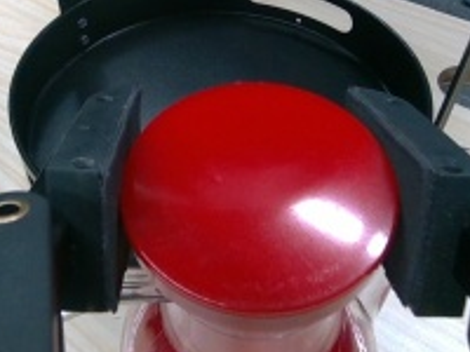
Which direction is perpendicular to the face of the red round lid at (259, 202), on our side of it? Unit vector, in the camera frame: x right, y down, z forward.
[0.04, -0.59, -0.80]

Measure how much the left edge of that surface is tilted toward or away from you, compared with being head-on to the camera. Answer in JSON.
{"direction": "toward", "degrees": 5}

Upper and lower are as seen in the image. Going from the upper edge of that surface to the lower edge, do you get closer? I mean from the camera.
yes

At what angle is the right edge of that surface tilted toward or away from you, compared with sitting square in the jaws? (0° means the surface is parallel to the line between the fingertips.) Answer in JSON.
{"direction": "toward", "degrees": 1}

